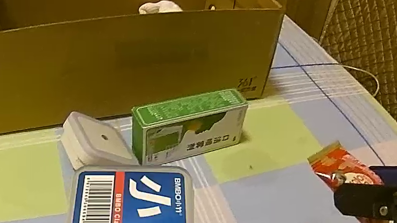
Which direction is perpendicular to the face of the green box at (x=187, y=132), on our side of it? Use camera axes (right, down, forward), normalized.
(0.46, 0.57, -0.68)

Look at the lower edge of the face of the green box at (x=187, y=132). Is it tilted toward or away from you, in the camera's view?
away

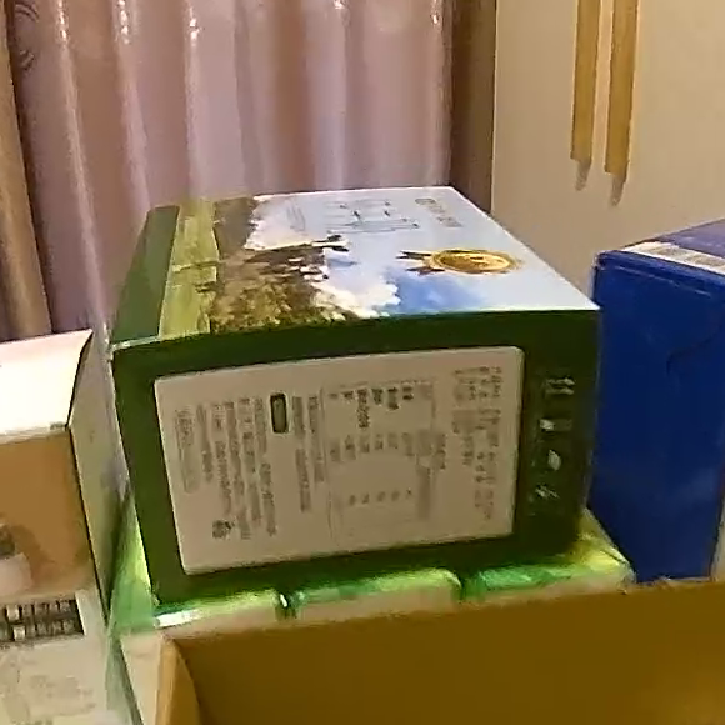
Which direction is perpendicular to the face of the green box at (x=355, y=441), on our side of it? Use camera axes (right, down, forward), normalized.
(0.15, 0.34, -0.93)

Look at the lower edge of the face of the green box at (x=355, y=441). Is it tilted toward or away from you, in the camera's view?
away

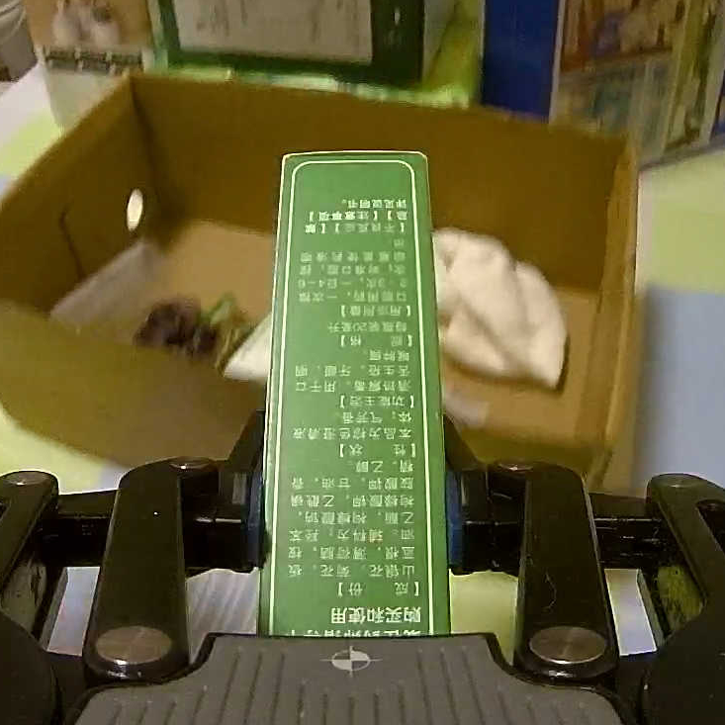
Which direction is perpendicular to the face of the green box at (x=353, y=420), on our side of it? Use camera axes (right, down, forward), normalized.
(-0.02, -0.41, -0.91)

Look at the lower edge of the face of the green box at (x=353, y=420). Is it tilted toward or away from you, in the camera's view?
toward

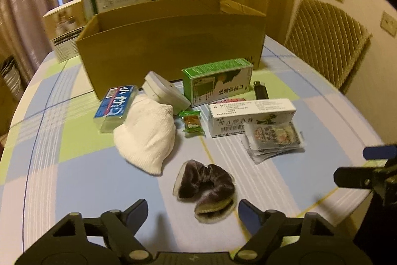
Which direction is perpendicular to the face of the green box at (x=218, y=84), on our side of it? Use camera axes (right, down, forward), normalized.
(0.44, 0.65, -0.62)

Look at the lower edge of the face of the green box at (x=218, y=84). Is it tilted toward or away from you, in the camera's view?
away

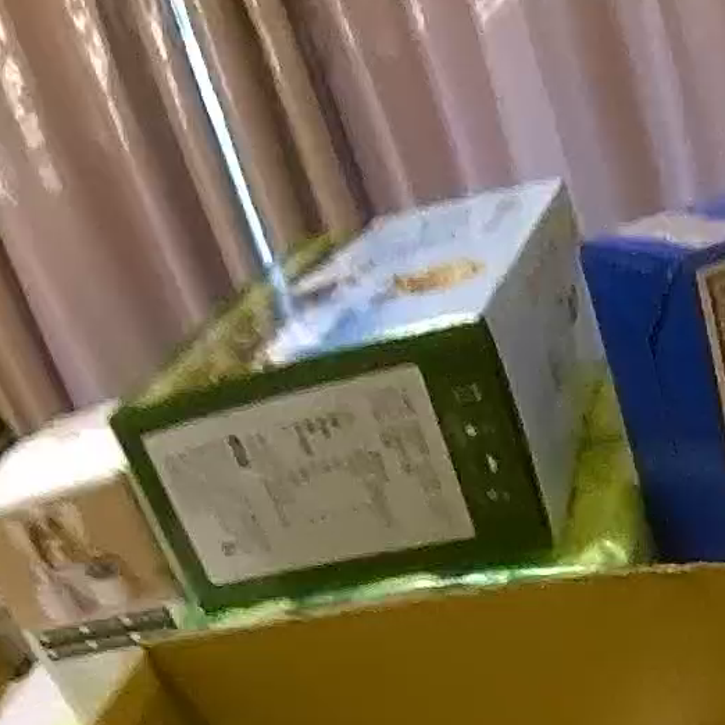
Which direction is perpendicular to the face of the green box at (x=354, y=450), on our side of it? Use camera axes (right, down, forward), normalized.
(-0.29, 0.37, -0.88)

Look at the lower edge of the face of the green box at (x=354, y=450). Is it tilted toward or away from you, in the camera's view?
away

